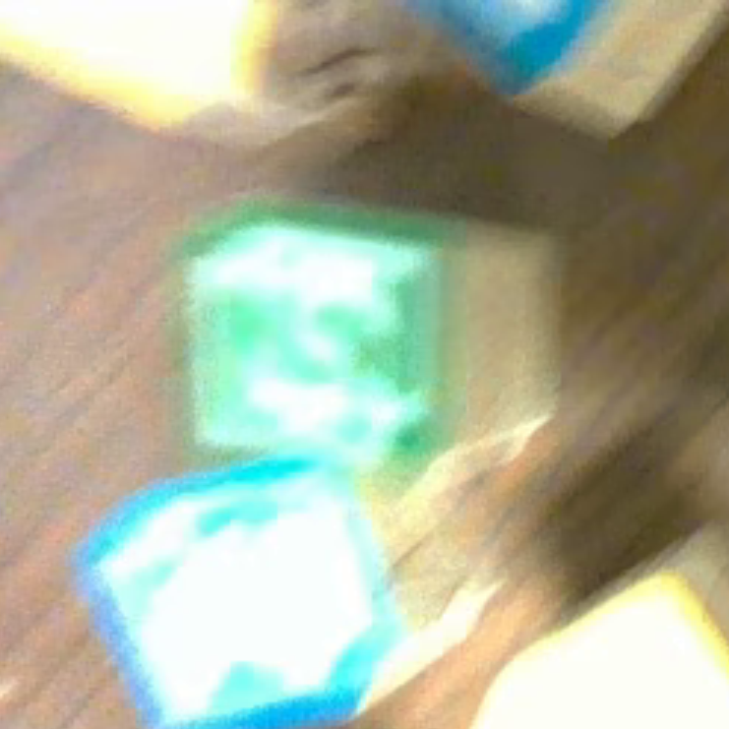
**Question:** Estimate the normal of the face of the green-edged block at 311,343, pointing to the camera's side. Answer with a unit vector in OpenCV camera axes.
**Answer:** [-0.51, 0.08, -0.86]

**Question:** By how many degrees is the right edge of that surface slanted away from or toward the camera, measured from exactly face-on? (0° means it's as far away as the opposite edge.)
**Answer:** 33 degrees toward

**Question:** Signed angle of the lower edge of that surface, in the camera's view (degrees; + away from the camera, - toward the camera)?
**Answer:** 5

